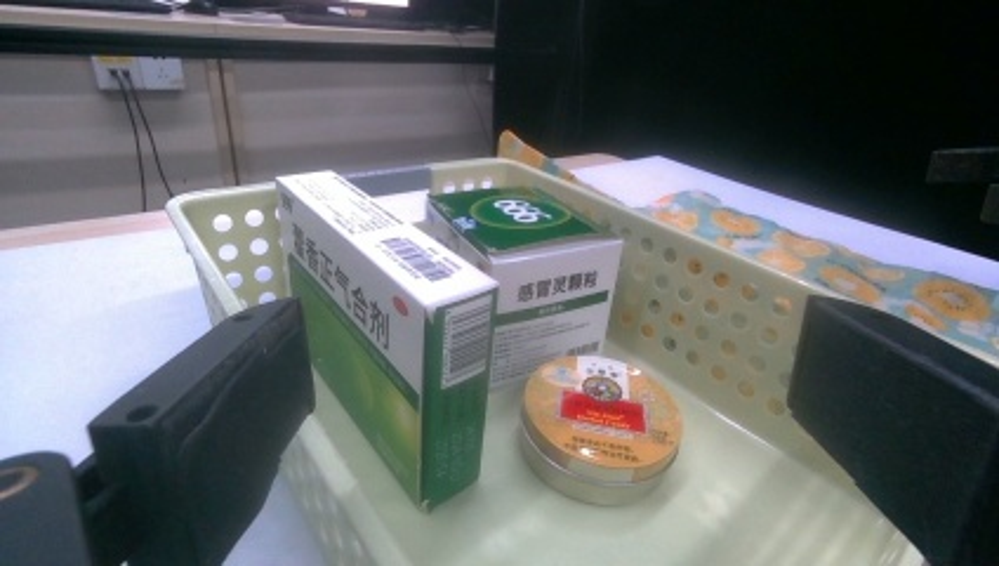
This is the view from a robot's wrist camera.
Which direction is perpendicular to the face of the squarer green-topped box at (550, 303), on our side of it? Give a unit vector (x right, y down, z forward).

(0.48, 0.44, -0.76)

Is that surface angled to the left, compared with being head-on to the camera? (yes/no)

No

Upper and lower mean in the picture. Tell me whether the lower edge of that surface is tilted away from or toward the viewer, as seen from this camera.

Away

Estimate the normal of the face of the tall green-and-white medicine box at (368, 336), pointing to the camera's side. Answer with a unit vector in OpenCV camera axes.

(-0.76, 0.22, -0.61)

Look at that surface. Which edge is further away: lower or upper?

Lower

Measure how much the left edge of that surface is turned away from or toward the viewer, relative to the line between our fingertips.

50° away

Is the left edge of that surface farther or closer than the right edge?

Farther

